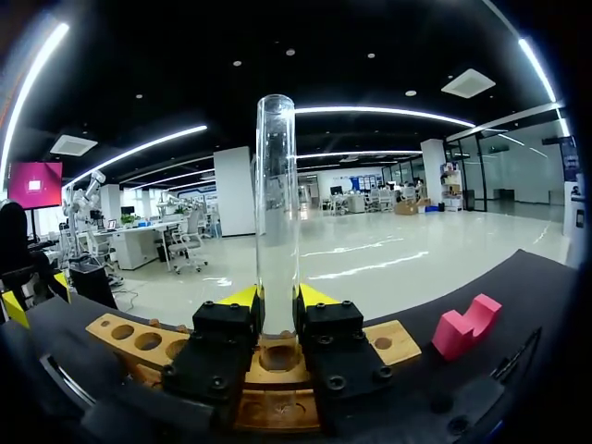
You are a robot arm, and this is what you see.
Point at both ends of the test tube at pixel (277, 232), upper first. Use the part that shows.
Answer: (276, 94) and (280, 369)
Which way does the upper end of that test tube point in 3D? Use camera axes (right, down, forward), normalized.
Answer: [-0.01, -1.00, -0.01]
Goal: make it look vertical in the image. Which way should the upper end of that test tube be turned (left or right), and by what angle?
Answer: turn it right by 1°
